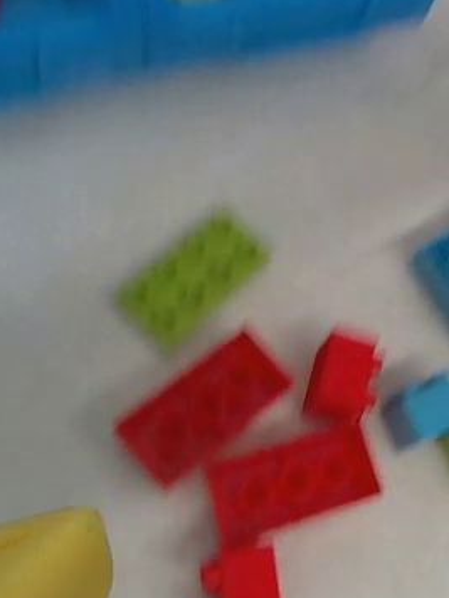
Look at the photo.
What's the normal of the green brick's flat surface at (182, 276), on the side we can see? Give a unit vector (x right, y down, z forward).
[0.12, -0.32, -0.94]
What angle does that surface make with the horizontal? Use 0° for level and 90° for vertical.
3 degrees.
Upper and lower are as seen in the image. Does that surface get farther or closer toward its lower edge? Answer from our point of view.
Closer.
